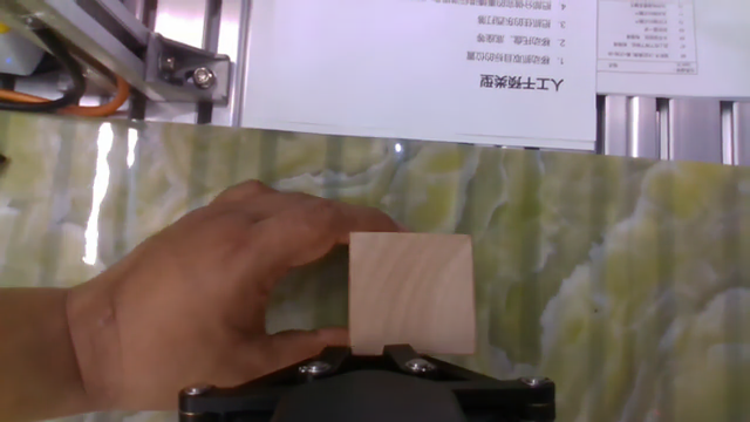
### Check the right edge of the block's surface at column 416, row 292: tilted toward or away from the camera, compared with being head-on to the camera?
Away

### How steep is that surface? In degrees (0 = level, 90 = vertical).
6 degrees

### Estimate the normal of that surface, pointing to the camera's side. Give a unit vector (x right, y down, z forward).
(0.09, -0.19, -0.98)

